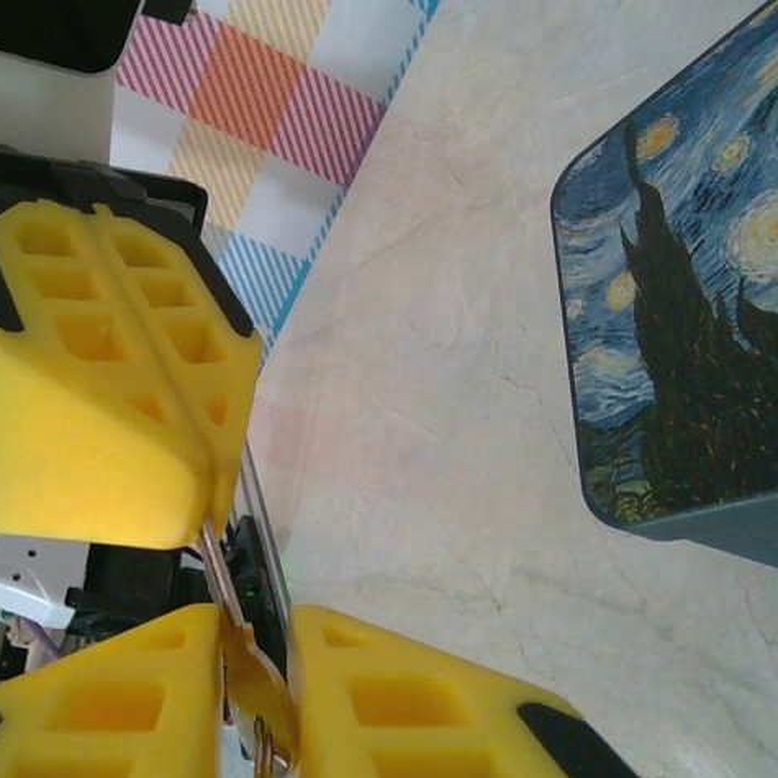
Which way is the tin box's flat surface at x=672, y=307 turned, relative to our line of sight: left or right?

Left

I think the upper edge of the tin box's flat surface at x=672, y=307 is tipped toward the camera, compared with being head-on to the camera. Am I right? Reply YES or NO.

NO

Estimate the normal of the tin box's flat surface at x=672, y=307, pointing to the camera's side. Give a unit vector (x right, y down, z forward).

[-0.82, -0.29, -0.49]

